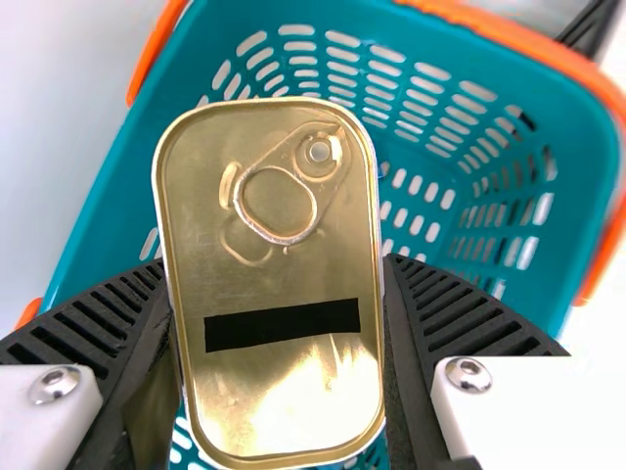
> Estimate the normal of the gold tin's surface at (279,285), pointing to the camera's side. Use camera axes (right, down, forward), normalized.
(0.12, 0.07, -0.99)
